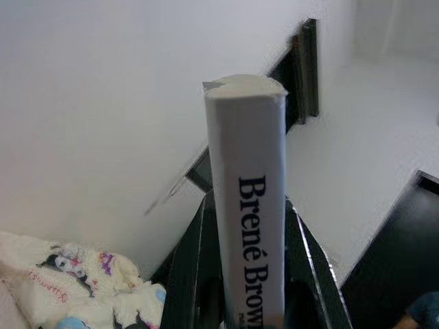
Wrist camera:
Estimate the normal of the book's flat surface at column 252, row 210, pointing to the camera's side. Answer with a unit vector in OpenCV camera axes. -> (-0.02, 0.17, -0.98)
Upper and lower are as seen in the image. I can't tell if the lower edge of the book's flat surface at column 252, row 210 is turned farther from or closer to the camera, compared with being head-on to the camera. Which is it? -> farther
